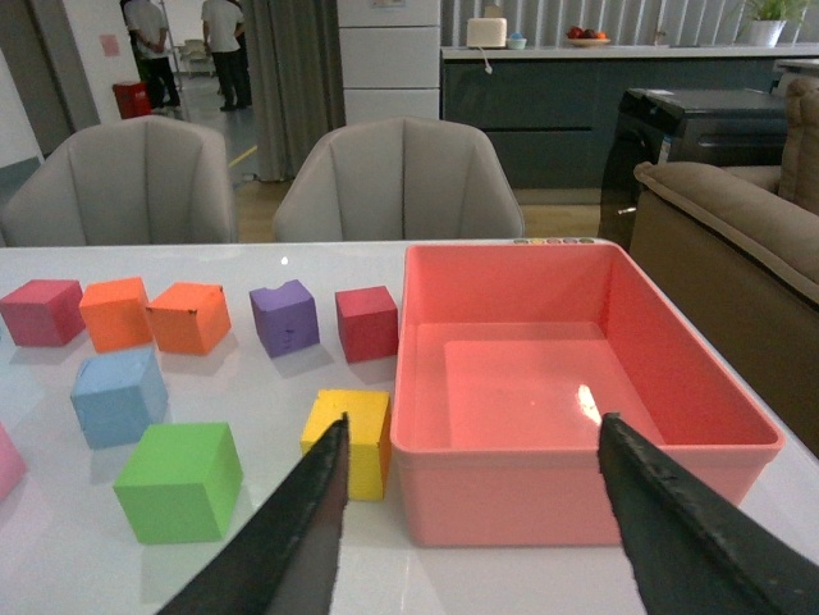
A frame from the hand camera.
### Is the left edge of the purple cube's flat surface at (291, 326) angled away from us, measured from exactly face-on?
no

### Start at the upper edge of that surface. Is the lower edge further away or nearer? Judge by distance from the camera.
further away

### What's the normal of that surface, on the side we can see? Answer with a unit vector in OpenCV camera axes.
(0.50, 0.45, -0.74)

